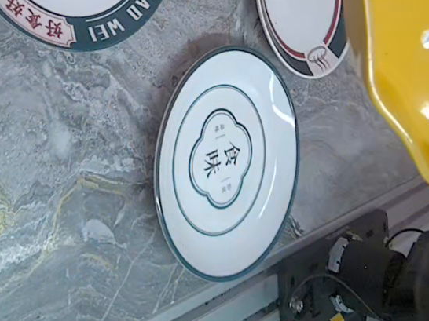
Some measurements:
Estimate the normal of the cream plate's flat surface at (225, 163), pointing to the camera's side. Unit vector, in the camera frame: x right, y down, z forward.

(0.70, 0.13, -0.70)

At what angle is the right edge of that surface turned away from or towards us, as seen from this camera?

Away from us by 46°.

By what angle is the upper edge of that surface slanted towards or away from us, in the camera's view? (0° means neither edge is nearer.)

Towards us by 11°.

